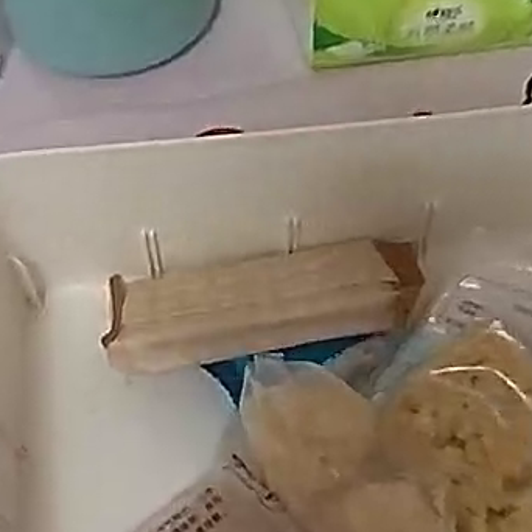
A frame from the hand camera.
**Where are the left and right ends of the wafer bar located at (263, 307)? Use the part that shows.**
(102, 338) and (422, 272)

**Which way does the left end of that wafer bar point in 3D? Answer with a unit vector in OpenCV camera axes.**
(-0.98, 0.20, -0.06)

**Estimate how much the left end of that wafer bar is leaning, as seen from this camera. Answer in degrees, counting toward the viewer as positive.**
3

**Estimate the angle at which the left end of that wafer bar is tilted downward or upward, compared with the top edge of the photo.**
down by 12°

